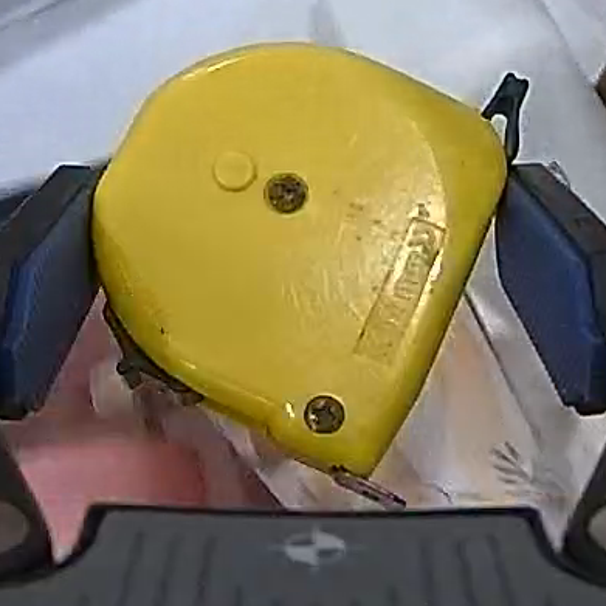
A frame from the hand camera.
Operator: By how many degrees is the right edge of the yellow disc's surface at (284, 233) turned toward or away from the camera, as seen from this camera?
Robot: 2 degrees toward
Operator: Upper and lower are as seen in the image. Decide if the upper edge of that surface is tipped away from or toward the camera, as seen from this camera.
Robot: Away
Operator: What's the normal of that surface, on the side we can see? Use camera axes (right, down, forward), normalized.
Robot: x=-0.02, y=-0.24, z=-0.97
